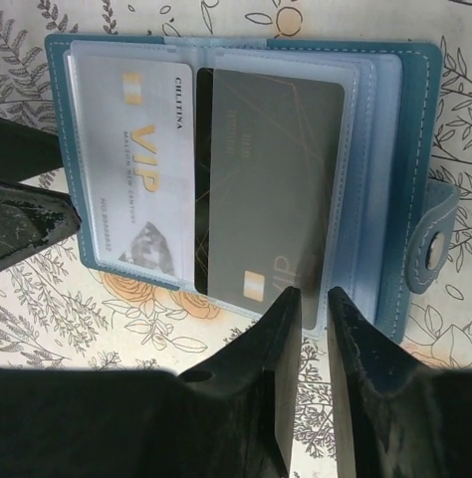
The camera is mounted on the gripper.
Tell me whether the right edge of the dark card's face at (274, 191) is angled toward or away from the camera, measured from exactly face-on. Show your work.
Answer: Normal (right, down, forward): x=-0.55, y=0.31, z=-0.78
Result: toward
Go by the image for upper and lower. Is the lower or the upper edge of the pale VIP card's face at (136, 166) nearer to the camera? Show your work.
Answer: Normal (right, down, forward): x=-0.53, y=0.33, z=-0.78
Result: upper
